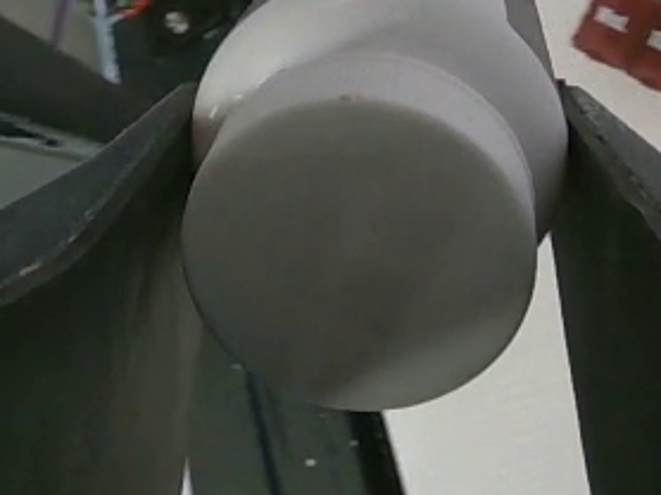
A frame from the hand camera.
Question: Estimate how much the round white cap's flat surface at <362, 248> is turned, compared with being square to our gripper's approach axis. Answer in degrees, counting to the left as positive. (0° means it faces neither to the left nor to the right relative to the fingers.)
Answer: 5

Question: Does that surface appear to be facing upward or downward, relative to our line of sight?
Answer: Down.

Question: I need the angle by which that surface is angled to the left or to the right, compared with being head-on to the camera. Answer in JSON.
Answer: {"direction": "left", "degrees": 7}

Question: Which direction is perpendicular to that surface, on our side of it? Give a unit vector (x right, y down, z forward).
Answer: (-0.14, 0.54, -0.83)

